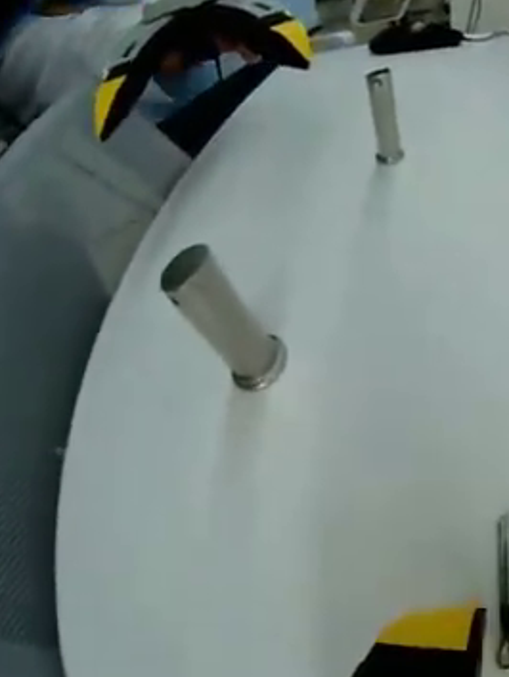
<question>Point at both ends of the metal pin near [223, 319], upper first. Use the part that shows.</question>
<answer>[174, 258] and [276, 379]</answer>
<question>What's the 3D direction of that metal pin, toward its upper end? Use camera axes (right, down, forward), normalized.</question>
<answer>[-0.44, -0.50, -0.74]</answer>
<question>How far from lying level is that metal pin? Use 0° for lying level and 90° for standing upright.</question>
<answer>87°</answer>
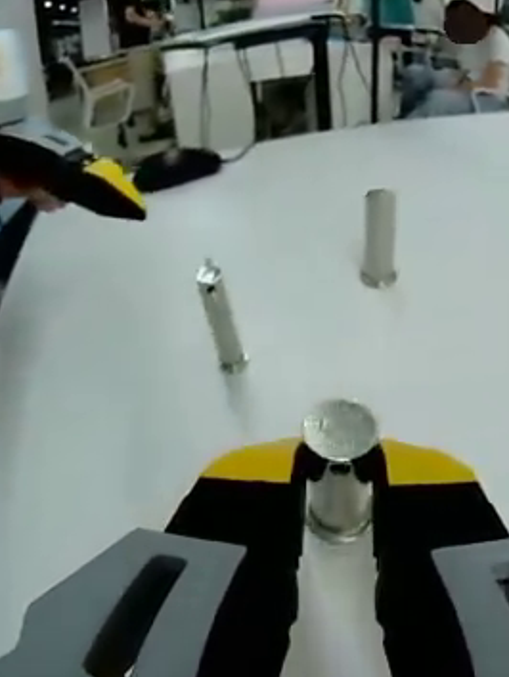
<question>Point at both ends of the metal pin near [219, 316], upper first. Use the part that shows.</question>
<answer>[205, 261] and [235, 372]</answer>
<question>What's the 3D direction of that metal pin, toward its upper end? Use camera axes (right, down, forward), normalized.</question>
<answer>[-0.15, -0.69, -0.71]</answer>
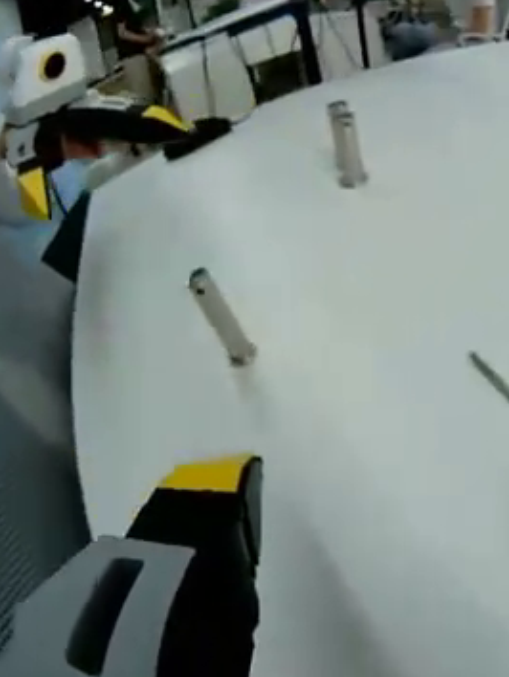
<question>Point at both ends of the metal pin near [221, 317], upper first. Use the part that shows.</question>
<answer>[195, 270] and [249, 363]</answer>
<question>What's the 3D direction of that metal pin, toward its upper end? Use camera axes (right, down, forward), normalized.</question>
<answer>[-0.37, -0.65, -0.66]</answer>
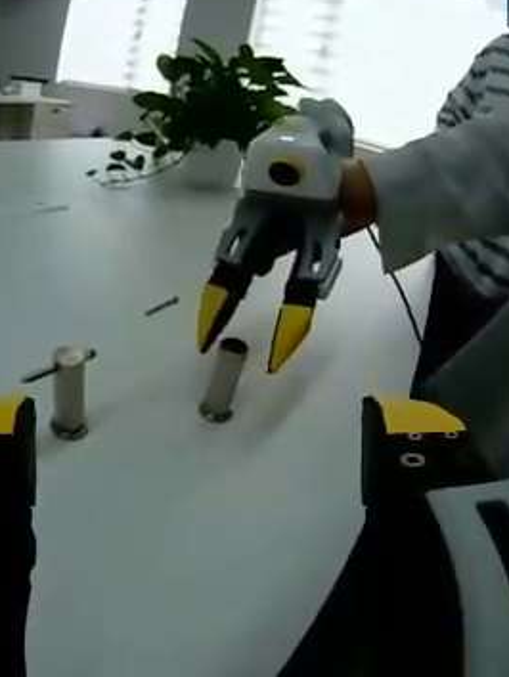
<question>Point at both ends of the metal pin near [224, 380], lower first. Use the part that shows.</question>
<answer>[211, 421] and [236, 338]</answer>
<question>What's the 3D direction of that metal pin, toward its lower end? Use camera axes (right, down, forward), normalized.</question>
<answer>[-0.26, 0.86, 0.43]</answer>
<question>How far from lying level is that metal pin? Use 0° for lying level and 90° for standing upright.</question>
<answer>84°</answer>
